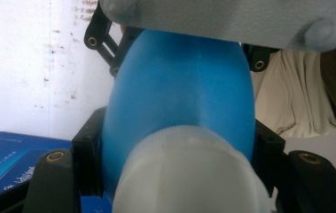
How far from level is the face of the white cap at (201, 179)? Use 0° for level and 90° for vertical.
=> 45°.
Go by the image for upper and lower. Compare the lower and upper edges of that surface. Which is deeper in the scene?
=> Upper.
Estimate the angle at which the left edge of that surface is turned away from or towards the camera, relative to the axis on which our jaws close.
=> Away by 1°.
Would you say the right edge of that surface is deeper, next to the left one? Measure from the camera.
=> Yes.
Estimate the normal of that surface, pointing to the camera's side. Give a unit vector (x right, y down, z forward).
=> (0.08, -0.49, -0.87)
